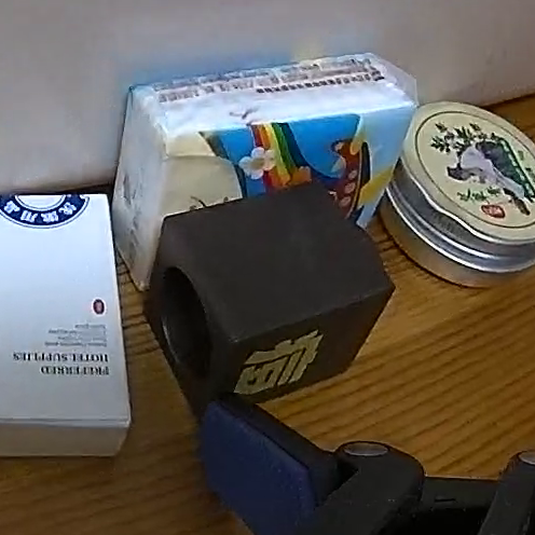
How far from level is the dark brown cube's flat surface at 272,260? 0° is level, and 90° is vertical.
3°

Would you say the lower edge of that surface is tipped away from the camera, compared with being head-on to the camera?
no

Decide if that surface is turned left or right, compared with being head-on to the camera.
right

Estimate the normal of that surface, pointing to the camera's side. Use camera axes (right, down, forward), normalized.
x=0.25, y=-0.59, z=-0.76

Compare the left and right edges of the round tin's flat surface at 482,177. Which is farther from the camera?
right

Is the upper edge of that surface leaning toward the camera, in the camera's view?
no

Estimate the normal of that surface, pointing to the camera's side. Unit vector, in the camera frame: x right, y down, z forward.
x=0.27, y=-0.60, z=-0.76

